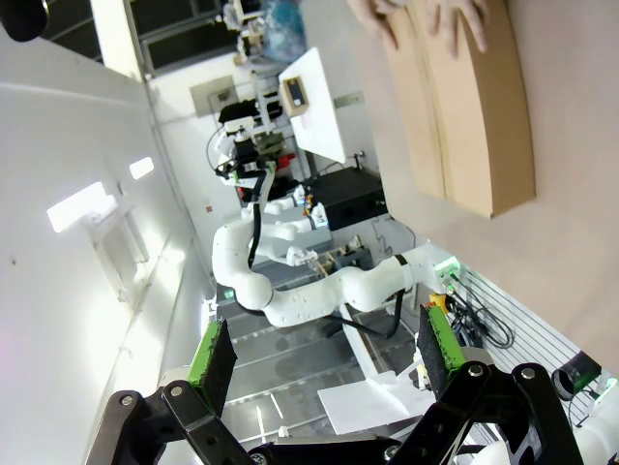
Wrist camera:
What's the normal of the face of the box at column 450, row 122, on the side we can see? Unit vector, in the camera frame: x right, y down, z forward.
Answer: (-0.94, 0.32, -0.13)
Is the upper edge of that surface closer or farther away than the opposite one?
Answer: closer
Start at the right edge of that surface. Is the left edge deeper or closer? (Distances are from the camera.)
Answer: deeper
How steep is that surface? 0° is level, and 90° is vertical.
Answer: 1 degree
